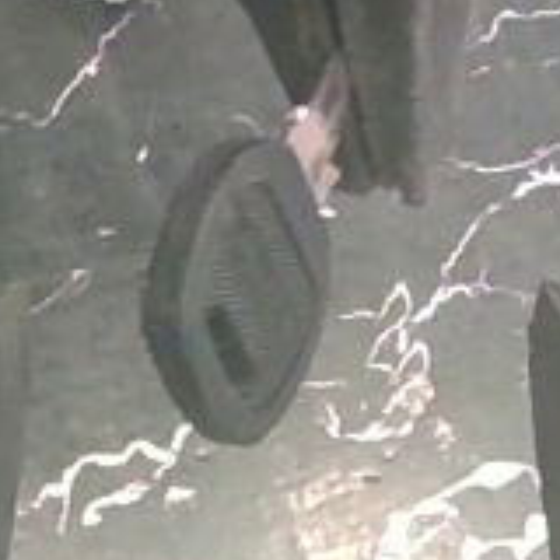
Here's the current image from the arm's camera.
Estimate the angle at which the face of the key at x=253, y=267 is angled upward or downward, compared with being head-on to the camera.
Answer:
down by 3 deg
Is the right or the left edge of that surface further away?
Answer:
right
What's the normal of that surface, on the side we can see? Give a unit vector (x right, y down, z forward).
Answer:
(0.82, 0.04, -0.56)
